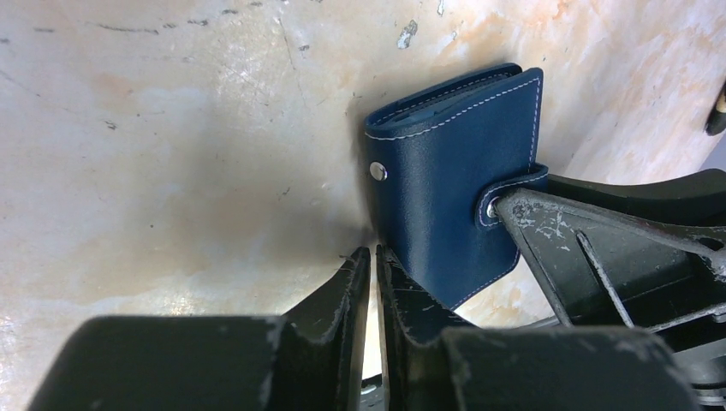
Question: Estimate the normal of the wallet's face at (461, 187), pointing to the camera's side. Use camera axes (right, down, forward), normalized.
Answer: [0.53, 0.41, -0.74]

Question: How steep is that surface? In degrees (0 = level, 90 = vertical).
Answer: 6°

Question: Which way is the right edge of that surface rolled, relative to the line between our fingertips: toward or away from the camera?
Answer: away

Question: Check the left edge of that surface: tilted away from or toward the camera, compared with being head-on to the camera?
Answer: toward

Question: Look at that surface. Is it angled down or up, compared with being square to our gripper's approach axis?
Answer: up

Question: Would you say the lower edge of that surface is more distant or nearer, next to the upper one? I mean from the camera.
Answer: more distant

